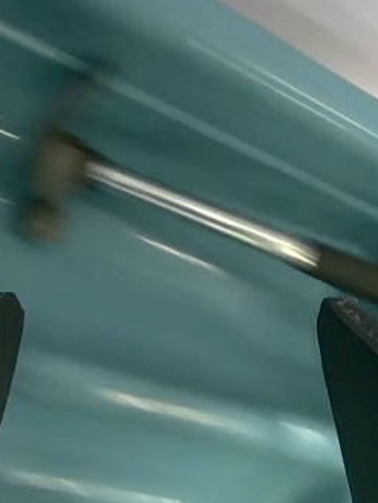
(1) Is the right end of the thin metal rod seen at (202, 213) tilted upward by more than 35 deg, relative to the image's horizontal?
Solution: No.
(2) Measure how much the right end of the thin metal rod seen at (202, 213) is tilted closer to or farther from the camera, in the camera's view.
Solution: Farther from the camera by 3 deg.
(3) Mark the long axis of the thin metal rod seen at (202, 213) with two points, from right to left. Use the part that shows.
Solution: (318, 260) and (86, 167)
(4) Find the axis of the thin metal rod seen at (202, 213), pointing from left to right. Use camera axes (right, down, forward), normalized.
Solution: [0.93, 0.37, 0.05]
